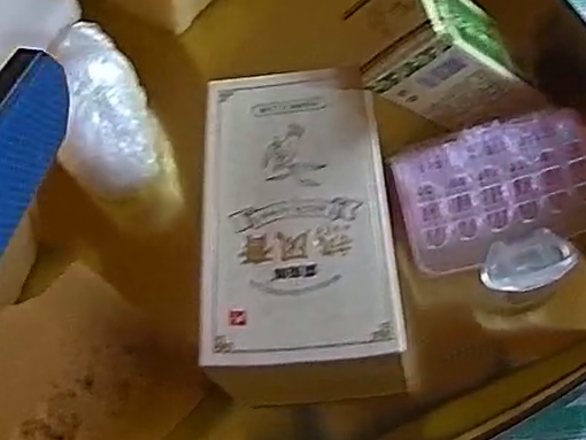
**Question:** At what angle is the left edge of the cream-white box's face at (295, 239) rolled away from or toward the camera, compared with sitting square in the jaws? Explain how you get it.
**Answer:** Normal (right, down, forward): x=-0.17, y=-0.42, z=-0.89
Line between the fingertips: x=1.00, y=0.01, z=-0.04
Result: away from the camera by 8 degrees

